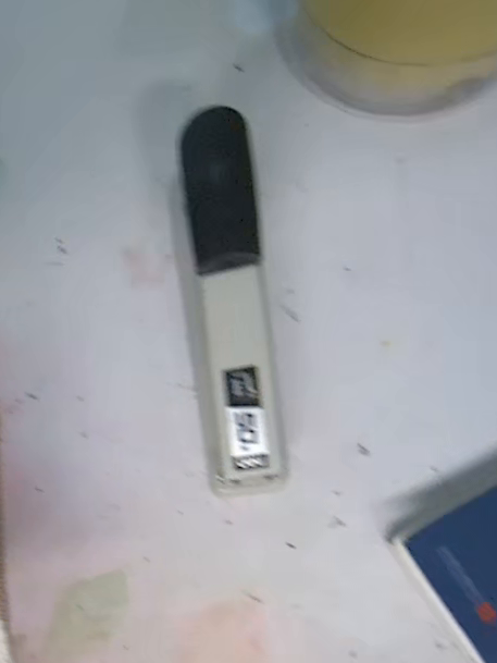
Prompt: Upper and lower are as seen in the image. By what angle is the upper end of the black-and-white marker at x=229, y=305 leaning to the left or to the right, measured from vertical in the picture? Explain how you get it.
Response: Ends: upper x=208, y=107; lower x=248, y=491
Result: left by 6°

